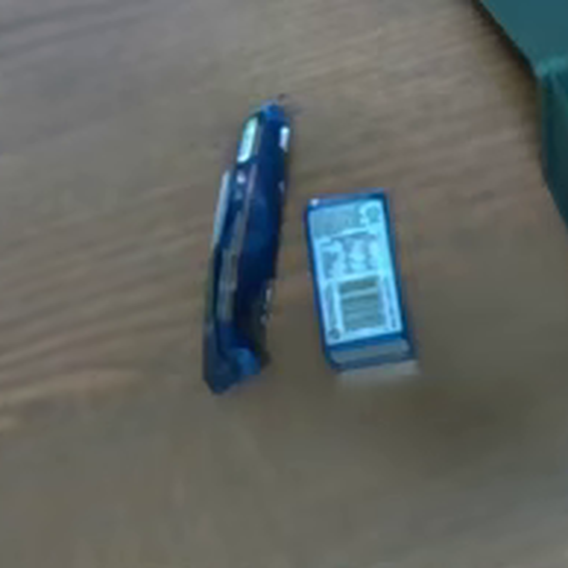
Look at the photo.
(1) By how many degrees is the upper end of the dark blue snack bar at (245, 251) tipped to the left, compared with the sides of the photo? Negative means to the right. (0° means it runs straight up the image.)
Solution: -8
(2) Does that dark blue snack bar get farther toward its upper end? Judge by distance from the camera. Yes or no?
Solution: Yes.
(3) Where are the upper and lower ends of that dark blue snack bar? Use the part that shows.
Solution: (265, 100) and (226, 393)
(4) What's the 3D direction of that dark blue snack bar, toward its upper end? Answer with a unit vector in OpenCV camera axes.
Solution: x=0.14, y=-0.89, z=0.43
